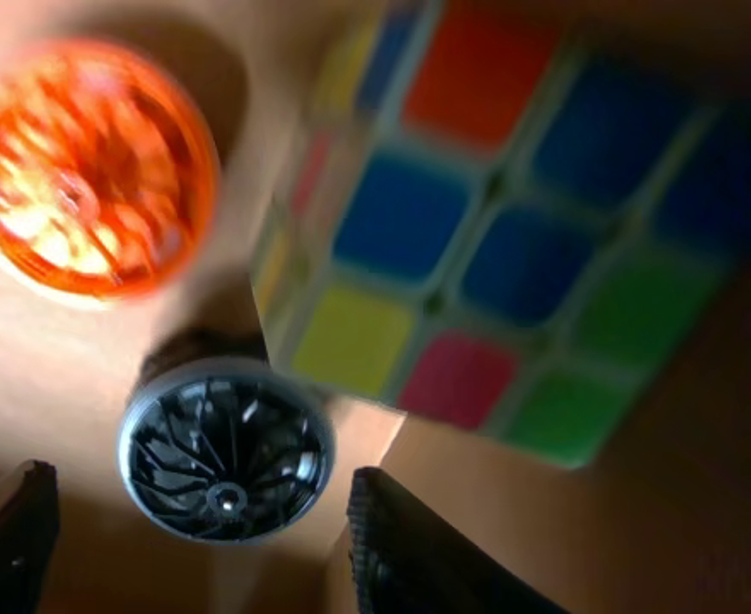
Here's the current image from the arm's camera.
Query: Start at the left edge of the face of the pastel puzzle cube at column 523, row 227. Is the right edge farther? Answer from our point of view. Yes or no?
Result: Yes
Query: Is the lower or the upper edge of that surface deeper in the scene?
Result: Lower
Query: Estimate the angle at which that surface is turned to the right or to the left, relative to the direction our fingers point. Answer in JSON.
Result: {"direction": "left", "degrees": 2}
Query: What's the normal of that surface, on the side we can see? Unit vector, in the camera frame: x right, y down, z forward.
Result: [0.24, 0.37, -0.90]
